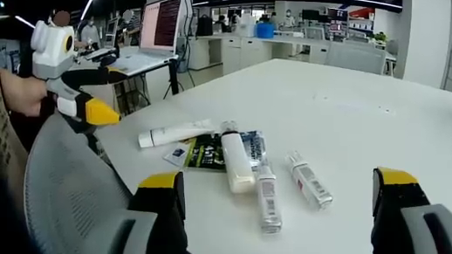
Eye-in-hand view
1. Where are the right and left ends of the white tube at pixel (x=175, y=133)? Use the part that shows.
(x=213, y=124) and (x=138, y=141)
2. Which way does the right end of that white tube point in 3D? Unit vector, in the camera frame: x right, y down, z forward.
x=0.91, y=-0.24, z=0.34
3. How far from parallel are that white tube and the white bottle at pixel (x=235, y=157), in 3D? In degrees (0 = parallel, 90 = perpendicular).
71°
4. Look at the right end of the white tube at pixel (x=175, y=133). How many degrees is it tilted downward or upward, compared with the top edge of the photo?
13° up
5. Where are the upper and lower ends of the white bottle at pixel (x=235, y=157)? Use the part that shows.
(x=227, y=122) and (x=245, y=192)
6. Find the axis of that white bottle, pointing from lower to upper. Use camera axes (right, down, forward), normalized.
x=-0.10, y=-0.56, z=0.82
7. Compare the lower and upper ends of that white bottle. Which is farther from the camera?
upper
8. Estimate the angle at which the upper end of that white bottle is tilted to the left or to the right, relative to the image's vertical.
14° left
